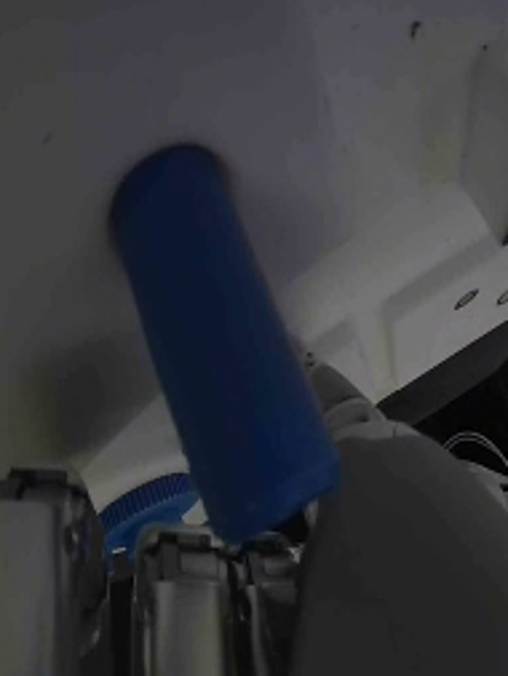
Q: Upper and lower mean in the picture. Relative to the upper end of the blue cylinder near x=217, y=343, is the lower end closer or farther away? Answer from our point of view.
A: Closer
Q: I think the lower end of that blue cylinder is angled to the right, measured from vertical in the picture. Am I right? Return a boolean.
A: True
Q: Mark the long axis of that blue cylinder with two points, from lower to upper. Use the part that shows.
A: x=292, y=515 and x=142, y=161
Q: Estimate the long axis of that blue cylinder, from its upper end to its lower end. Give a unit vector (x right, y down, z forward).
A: x=0.45, y=0.79, z=-0.42
